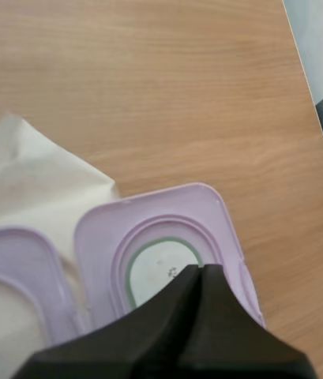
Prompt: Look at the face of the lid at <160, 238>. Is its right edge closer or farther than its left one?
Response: Farther.

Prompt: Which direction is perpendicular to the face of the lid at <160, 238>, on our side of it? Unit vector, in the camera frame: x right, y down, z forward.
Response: [0.23, -0.05, -0.97]

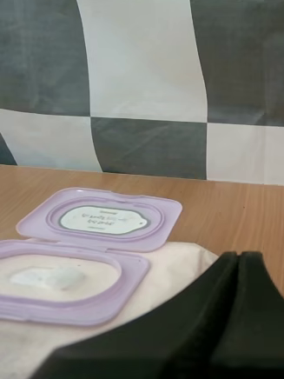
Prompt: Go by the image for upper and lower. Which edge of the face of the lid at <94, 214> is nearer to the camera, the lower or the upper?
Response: Lower.

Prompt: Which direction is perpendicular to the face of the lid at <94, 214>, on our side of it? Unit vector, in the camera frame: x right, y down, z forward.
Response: [-0.06, -0.83, -0.55]

